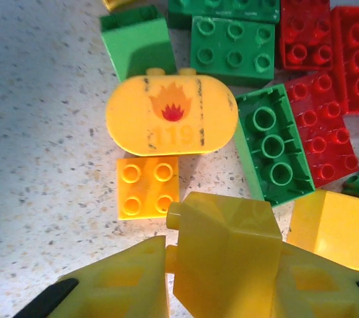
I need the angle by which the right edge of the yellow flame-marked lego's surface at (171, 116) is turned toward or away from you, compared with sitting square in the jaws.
11 degrees away

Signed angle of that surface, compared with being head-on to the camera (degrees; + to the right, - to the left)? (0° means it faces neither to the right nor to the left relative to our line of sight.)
1

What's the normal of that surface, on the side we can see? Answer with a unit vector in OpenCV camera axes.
x=0.05, y=-0.02, z=-1.00

